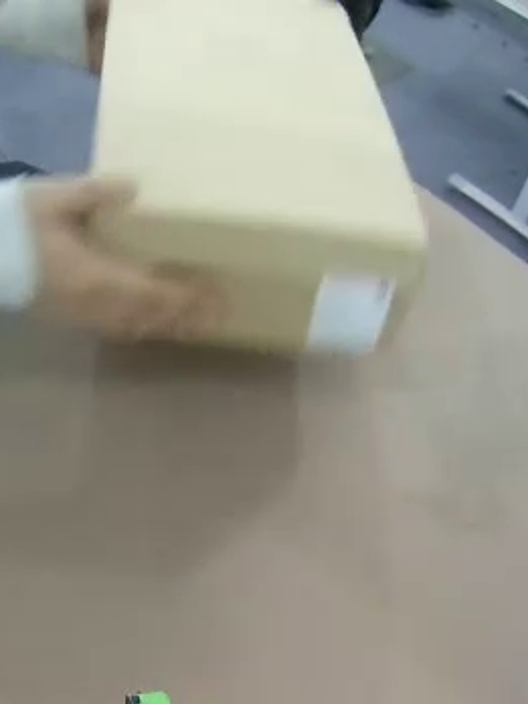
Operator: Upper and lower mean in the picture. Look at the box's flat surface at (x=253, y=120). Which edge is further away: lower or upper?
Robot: upper
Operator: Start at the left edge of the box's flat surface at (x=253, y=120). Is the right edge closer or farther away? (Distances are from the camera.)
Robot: farther away
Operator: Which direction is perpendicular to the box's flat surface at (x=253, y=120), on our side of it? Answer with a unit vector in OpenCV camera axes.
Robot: x=0.22, y=-0.58, z=-0.79
